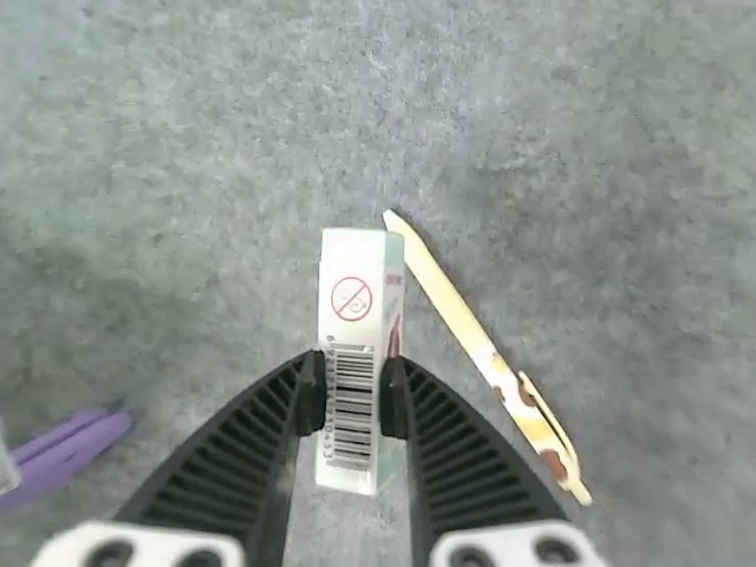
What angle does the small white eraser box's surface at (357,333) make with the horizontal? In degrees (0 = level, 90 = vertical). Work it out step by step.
Normal (right, down, forward): [-0.23, -0.02, -0.97]
Up: [-0.01, -0.03, -1.00]
Result: 13°

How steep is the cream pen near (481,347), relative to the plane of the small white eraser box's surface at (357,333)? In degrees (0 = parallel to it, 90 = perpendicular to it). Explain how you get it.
Ends: upper (384,211); lower (593,502)
Axis, lower to upper (right, down, forward): [-0.58, -0.81, 0.04]
Other normal: [-0.23, -0.02, -0.97]
Result: 6°

